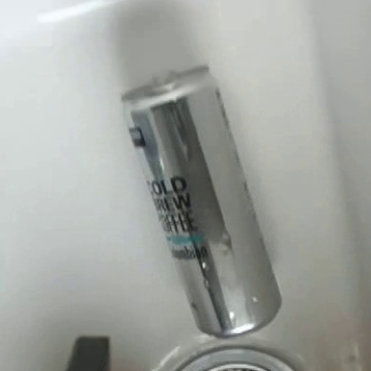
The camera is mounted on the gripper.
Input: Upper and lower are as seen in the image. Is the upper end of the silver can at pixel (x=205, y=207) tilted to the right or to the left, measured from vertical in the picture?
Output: To the left
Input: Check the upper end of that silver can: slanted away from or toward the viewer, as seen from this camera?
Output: Toward the viewer
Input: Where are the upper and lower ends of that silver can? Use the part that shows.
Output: (x=168, y=74) and (x=240, y=335)
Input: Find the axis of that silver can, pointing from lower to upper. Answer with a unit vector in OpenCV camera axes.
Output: x=-0.27, y=-0.94, z=-0.21
